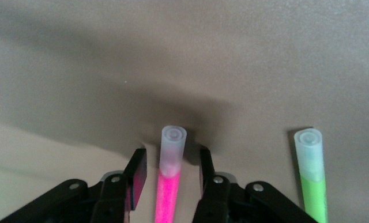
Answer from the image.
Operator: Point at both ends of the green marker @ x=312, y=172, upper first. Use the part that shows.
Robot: x=307, y=128 and x=318, y=222
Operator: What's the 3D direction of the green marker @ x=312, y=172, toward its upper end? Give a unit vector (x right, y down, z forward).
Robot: (-0.33, -0.79, -0.52)
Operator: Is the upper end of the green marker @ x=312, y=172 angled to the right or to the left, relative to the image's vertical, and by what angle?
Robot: Left by 6°.
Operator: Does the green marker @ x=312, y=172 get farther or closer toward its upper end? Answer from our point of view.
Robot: Closer.
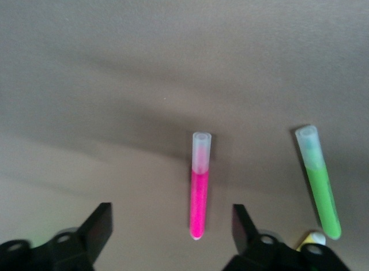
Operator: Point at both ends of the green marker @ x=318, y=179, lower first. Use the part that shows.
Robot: x=335, y=239 and x=304, y=126
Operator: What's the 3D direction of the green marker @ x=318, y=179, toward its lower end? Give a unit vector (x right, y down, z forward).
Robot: (0.44, 0.82, 0.38)
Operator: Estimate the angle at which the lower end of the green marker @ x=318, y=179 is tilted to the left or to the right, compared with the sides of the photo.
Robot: Right by 15°.
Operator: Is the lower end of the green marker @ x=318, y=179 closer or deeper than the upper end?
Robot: Deeper.
